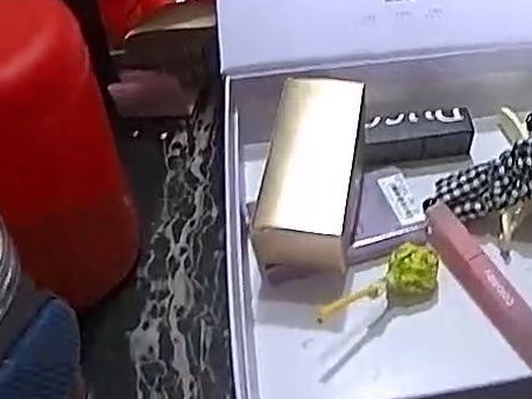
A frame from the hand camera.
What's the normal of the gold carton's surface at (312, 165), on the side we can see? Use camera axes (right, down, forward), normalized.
[-0.09, -0.57, -0.82]
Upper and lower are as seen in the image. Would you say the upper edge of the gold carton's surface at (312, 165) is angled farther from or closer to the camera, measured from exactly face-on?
farther from the camera
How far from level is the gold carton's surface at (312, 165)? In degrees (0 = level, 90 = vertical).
8 degrees
